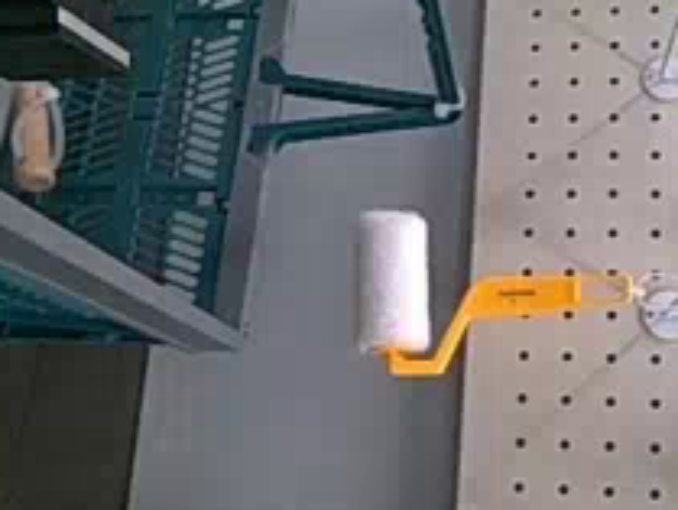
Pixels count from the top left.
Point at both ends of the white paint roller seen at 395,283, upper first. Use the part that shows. 395,212 and 395,353
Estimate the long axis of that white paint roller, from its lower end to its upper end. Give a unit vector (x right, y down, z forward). x=0.01, y=-0.98, z=0.21
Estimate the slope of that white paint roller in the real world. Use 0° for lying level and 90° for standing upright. 5°
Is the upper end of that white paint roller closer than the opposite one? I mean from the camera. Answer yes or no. no
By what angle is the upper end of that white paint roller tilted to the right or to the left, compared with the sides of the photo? 0°
